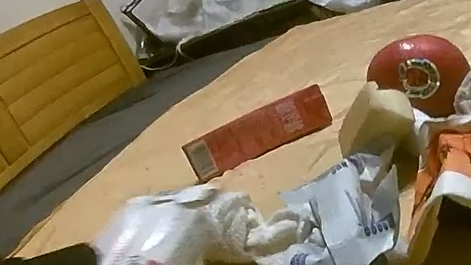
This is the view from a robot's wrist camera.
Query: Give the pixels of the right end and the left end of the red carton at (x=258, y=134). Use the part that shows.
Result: (x=327, y=103) and (x=191, y=168)
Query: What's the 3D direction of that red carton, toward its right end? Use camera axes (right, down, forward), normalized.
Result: [0.90, -0.44, -0.09]
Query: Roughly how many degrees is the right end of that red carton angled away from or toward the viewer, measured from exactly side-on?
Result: 3° toward the viewer
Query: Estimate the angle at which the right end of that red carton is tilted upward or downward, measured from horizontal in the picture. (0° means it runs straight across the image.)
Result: 26° upward
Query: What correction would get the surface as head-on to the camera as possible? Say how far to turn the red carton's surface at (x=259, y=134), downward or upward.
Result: Turn it 6° upward
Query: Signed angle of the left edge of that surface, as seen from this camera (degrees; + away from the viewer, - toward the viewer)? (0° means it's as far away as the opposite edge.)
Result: 0
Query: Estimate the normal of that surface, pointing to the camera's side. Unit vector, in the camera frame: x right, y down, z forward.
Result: [-0.05, 0.10, -0.99]
